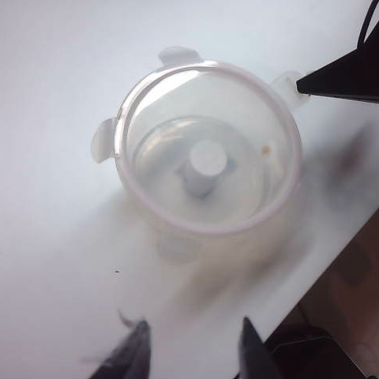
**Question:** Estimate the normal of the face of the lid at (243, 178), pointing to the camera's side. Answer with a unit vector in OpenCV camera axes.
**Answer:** x=0.12, y=-0.30, z=-0.95

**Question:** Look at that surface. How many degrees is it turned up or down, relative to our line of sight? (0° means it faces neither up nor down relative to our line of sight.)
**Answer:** 20° up.

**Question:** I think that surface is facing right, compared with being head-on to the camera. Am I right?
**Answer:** Yes.

